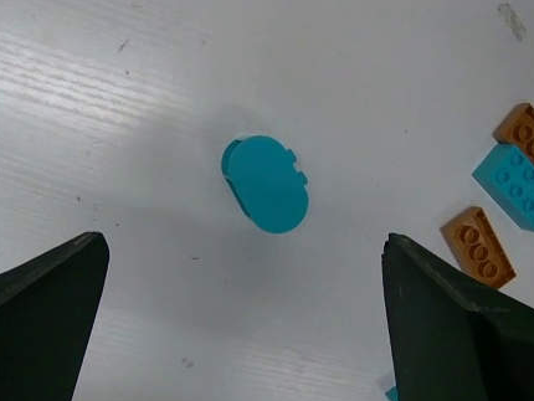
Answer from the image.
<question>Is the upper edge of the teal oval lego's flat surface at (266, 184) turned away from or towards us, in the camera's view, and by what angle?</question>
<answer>Towards us by 6 deg</answer>
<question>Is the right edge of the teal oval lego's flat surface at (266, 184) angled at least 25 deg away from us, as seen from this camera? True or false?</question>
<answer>False</answer>
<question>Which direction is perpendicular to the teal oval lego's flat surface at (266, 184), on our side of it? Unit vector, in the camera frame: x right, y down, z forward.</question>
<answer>x=0.23, y=0.14, z=-0.96</answer>
